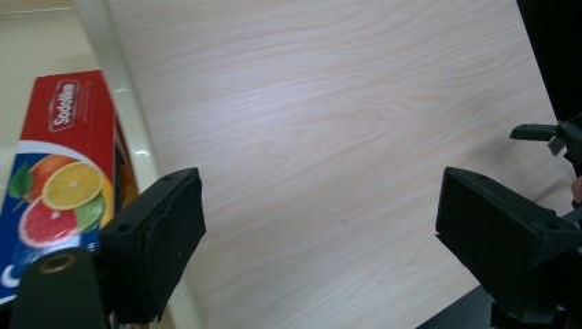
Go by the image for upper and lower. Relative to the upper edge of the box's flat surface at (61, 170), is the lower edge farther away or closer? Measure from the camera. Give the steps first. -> Normal (right, down, forward): (0.10, -0.61, -0.79)
Result: Closer.
